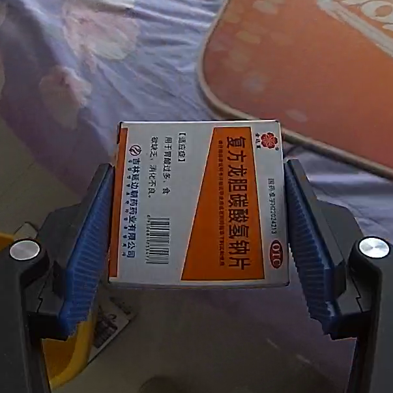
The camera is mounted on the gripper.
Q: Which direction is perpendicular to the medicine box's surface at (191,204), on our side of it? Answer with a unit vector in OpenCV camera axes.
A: x=-0.03, y=-0.24, z=-0.97
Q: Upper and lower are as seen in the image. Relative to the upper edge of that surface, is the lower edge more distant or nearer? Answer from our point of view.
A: nearer
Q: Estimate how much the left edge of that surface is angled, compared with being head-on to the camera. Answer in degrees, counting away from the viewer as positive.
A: 3
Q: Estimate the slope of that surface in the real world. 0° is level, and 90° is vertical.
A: 6 degrees
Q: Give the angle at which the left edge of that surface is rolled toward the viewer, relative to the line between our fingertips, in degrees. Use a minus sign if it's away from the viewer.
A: -2
